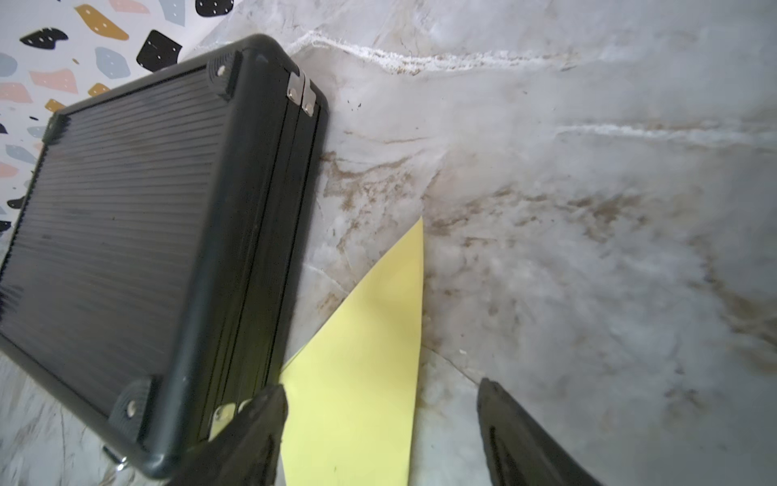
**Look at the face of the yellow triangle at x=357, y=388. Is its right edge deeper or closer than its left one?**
closer

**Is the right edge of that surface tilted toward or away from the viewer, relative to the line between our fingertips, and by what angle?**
toward by 25 deg

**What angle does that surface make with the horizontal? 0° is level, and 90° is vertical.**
1 deg

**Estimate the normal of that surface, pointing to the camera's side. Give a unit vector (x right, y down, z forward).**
x=-0.40, y=-0.20, z=-0.89

